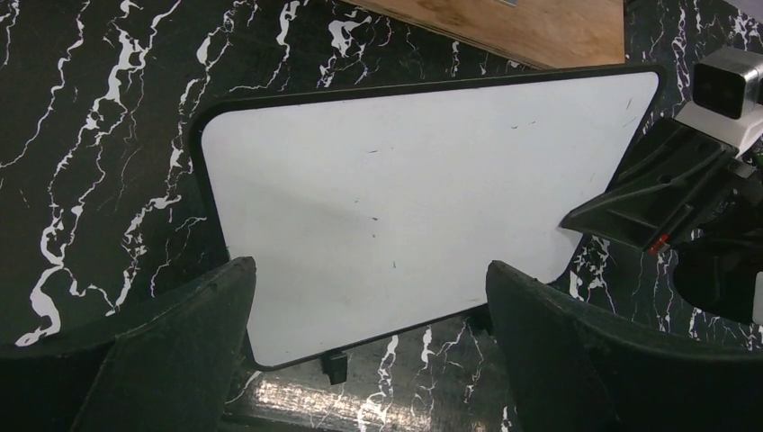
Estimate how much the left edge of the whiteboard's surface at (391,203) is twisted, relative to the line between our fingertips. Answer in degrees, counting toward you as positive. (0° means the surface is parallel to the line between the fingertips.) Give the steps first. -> Normal (right, down, forward): (0.38, 0.60, -0.71)
Line between the fingertips: (1.00, 0.00, 0.02)
Result: 22
